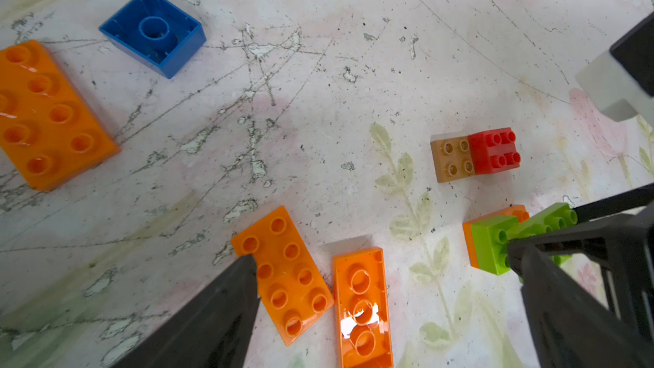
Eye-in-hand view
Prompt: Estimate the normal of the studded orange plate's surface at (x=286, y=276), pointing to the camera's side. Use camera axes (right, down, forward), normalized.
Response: [0.23, -0.05, -0.97]

